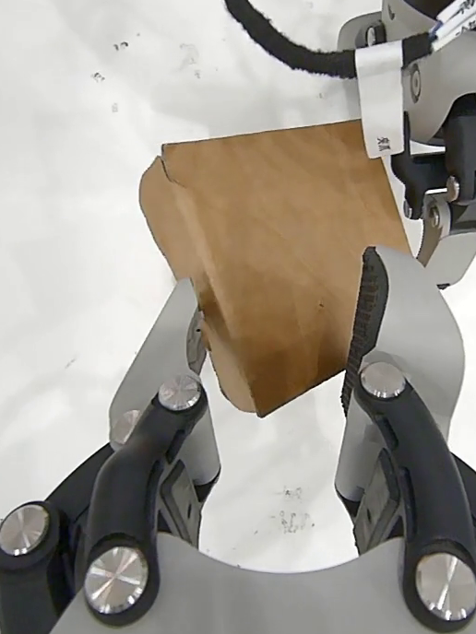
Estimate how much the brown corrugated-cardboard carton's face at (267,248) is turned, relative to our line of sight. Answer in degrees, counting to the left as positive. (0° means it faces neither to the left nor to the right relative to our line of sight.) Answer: -22
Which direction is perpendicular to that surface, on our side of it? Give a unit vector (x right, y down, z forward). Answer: [0.32, 0.05, -0.95]
